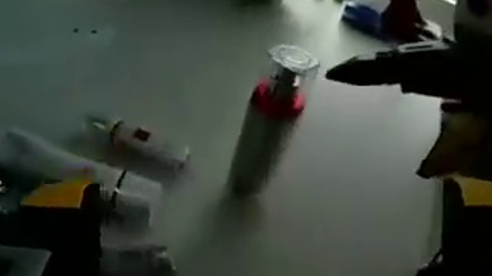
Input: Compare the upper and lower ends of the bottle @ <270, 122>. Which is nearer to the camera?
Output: The upper end
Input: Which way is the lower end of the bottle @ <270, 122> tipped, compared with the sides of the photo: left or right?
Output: Left
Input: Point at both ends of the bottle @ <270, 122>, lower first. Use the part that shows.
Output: <241, 196> and <298, 47>
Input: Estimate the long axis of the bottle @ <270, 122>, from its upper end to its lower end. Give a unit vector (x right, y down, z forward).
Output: x=-0.28, y=0.78, z=0.55
